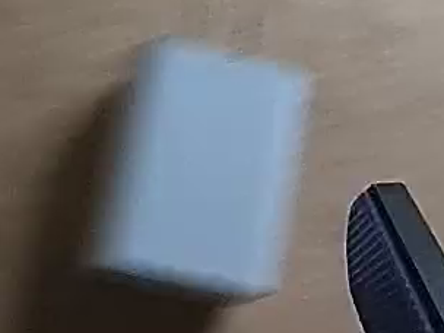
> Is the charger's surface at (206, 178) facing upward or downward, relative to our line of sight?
Up.
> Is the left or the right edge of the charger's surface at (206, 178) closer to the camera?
Left.
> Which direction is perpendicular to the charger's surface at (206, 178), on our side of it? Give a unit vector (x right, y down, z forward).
(0.28, -0.23, -0.93)
